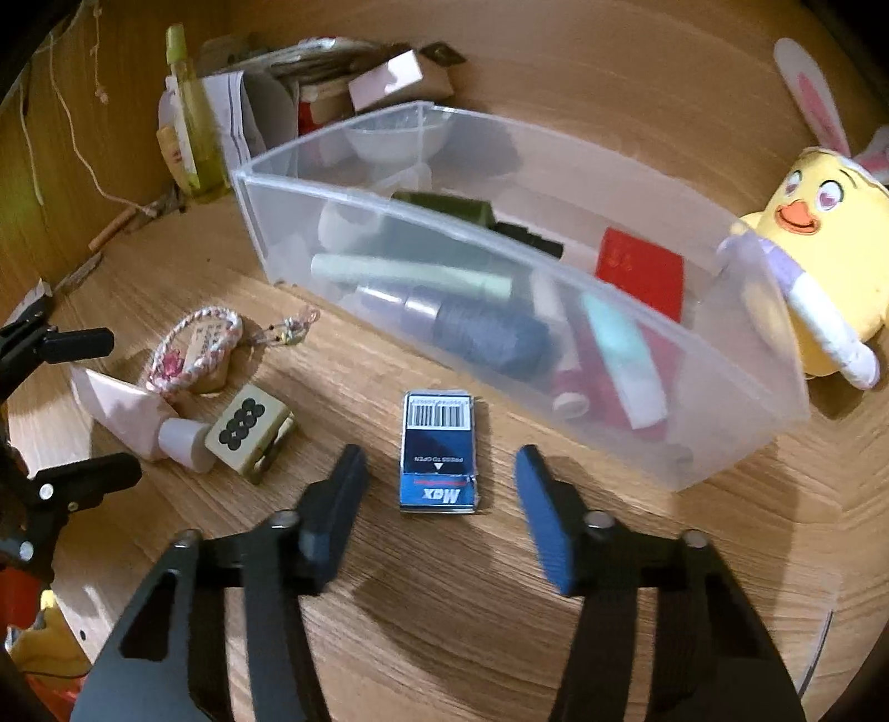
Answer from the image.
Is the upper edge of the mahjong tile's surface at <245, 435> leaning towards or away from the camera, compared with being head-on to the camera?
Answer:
away
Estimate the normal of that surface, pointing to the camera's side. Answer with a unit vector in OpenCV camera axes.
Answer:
(0.03, -0.60, -0.80)
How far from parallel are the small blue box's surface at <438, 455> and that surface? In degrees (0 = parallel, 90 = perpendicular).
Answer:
1°
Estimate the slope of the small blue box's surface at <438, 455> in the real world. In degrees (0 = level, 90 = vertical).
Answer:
1°
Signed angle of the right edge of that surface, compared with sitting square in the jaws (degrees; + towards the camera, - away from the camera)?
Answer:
0
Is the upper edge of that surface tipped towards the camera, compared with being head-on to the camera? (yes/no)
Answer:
no
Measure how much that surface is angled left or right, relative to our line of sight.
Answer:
0°
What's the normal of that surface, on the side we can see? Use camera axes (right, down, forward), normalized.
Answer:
(0.01, -0.60, -0.80)
